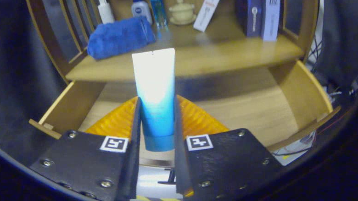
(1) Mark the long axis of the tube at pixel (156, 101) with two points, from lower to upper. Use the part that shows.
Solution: (160, 151) and (153, 49)
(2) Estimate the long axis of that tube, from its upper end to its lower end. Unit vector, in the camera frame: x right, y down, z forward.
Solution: x=0.05, y=0.96, z=0.29
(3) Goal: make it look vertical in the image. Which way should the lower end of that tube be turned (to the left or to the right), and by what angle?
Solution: Turn it 4° to the left.
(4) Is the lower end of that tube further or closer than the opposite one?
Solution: Further.
